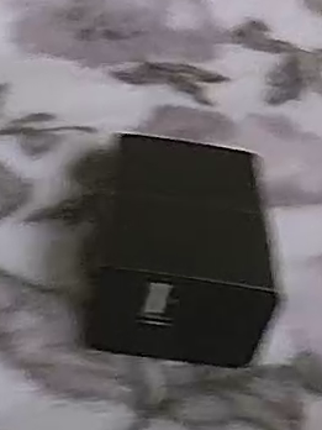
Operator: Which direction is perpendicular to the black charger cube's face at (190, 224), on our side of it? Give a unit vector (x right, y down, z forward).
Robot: [0.15, -0.72, -0.67]
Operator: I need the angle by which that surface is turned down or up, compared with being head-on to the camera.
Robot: 47 degrees up
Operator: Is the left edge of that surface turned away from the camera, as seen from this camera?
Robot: nope
